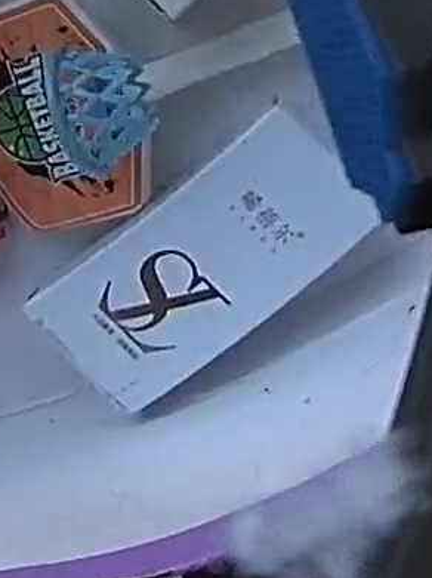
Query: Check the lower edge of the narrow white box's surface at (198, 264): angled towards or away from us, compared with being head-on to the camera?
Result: away
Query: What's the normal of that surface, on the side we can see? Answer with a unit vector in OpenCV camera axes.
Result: (0.02, 0.25, -0.97)
